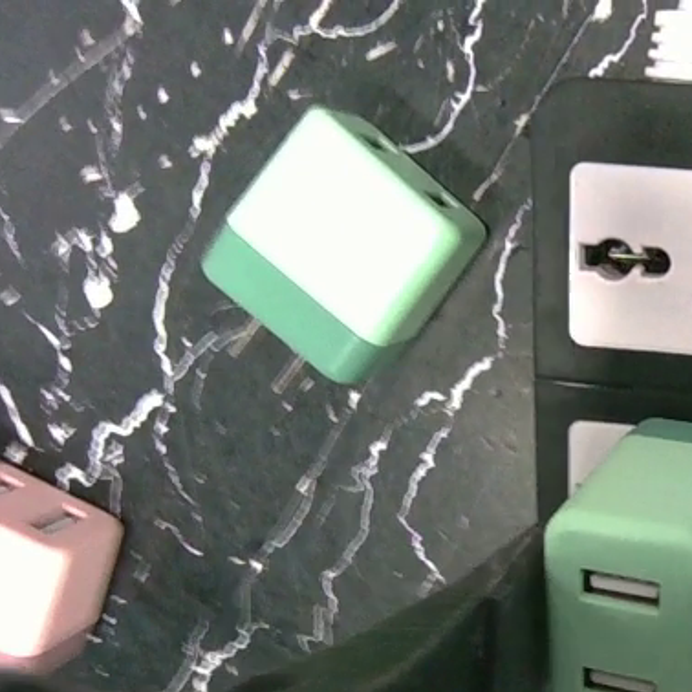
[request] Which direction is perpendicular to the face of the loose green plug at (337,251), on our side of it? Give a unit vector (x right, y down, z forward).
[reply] (-0.38, 0.10, -0.92)
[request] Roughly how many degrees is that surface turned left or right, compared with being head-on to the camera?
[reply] 23° left
